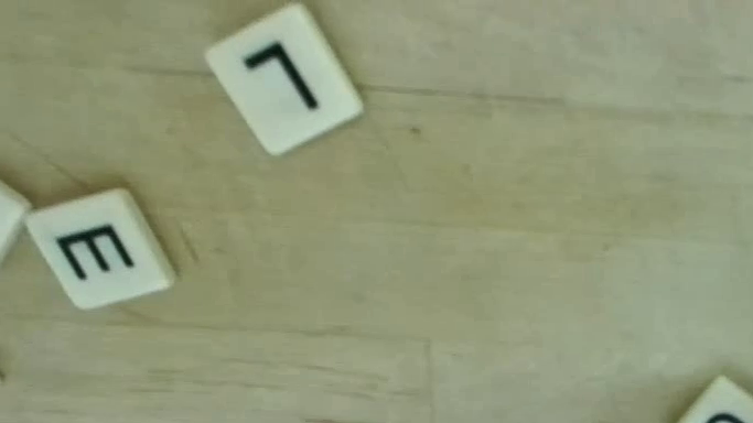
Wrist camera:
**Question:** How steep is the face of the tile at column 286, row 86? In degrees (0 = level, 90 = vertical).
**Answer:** 1 degree.

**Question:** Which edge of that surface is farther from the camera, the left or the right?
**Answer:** The left edge.

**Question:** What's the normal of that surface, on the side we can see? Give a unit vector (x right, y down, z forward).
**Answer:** x=-0.33, y=0.20, z=-0.92

